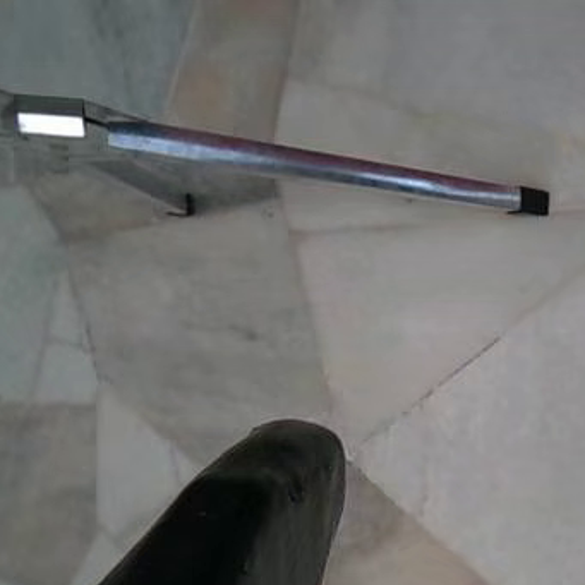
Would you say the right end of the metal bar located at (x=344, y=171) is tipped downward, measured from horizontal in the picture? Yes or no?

Yes.

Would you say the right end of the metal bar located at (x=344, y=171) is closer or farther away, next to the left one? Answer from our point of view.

Farther away.

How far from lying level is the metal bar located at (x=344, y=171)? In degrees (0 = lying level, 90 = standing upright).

55 degrees.

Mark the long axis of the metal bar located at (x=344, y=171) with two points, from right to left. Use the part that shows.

(x=549, y=203) and (x=105, y=133)

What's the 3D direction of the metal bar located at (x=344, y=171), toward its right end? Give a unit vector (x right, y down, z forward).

[0.93, 0.01, 0.37]

